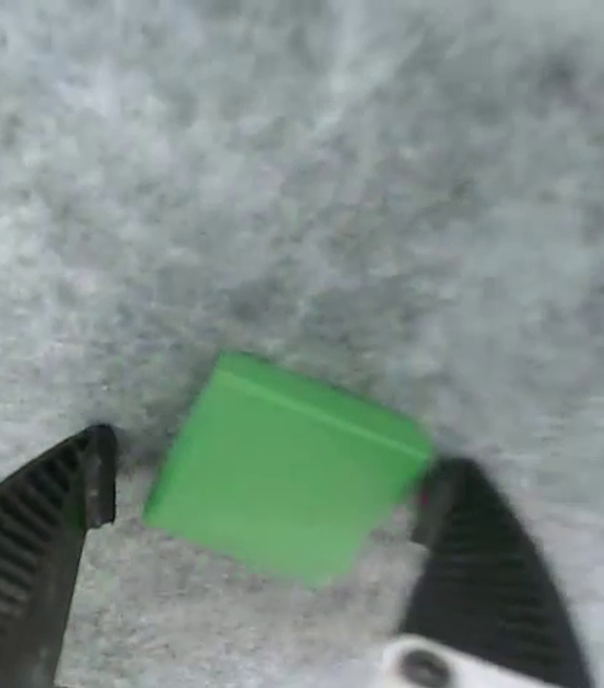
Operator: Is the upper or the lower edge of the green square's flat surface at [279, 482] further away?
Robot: The lower edge
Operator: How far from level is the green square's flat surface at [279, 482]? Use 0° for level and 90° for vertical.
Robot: 2 degrees
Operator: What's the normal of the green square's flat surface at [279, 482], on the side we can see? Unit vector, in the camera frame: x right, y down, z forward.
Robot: (0.06, 0.53, -0.85)
